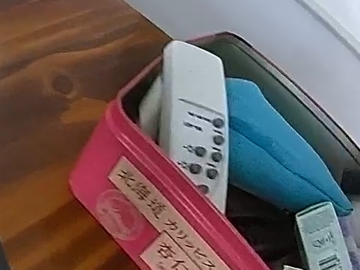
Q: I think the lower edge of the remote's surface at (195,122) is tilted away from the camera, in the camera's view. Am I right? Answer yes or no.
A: No
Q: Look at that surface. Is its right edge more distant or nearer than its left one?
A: More distant
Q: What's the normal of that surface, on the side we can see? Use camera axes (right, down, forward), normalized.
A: (0.55, -0.32, -0.77)
